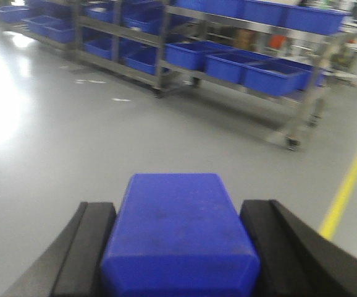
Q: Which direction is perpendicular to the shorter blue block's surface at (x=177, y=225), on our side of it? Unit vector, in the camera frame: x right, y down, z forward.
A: x=0.05, y=-0.91, z=-0.42
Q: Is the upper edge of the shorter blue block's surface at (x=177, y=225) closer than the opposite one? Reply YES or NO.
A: NO
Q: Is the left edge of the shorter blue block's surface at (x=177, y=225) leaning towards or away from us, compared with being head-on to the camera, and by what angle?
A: 4° towards us
